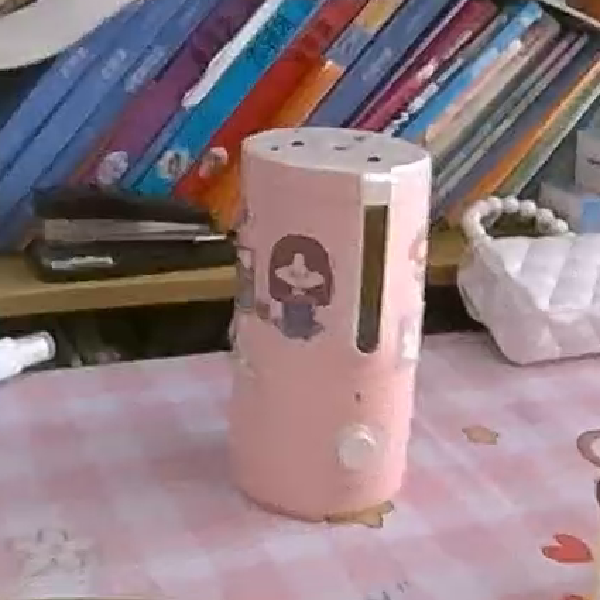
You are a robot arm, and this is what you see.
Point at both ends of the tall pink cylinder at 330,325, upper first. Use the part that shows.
335,129 and 319,521

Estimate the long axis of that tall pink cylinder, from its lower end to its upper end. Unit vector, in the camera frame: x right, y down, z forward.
x=0.03, y=-0.94, z=-0.35

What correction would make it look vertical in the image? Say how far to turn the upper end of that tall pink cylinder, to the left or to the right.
Turn it 2° left

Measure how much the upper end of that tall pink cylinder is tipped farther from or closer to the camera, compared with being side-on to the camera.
23° closer

